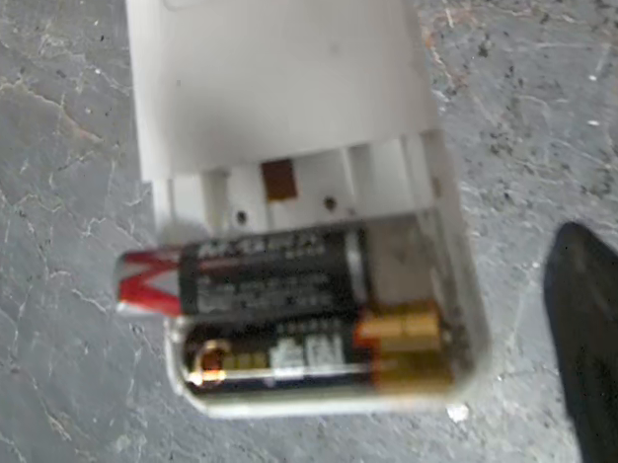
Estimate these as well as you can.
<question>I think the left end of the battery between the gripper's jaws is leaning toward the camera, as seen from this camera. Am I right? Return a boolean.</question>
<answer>False</answer>
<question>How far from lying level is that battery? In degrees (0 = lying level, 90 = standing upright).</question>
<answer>15 degrees</answer>
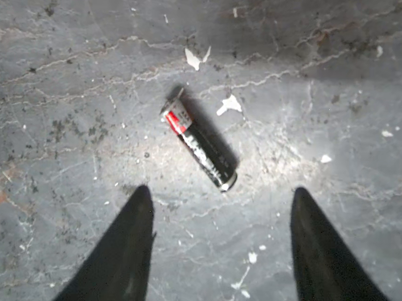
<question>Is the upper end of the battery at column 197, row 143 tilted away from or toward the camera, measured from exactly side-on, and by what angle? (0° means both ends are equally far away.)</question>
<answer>20 degrees toward</answer>
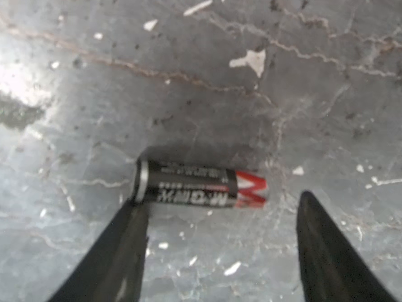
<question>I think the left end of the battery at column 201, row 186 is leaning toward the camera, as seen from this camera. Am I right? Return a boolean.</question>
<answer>True</answer>
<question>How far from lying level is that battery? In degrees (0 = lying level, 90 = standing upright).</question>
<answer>2 degrees</answer>
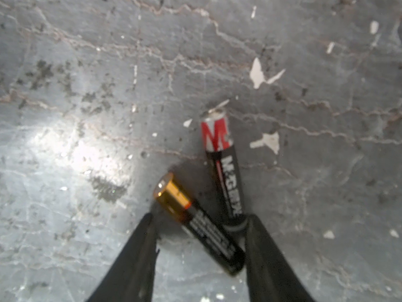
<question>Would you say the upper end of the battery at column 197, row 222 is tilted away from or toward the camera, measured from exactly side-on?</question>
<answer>Toward</answer>
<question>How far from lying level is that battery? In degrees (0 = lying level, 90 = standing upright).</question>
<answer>3 degrees</answer>
